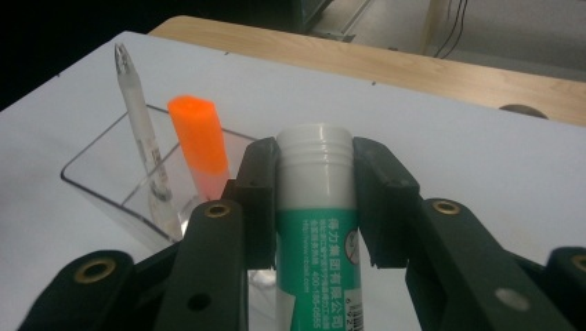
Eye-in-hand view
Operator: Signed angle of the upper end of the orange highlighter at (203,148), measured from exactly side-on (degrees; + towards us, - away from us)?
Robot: 37
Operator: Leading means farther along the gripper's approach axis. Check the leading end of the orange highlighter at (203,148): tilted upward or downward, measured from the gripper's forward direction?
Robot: down
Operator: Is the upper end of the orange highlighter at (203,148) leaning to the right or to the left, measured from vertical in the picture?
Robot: left
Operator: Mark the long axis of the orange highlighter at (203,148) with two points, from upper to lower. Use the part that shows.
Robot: (191,94) and (214,200)
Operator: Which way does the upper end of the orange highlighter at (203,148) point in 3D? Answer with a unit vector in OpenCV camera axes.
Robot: x=0.02, y=-0.76, z=-0.65
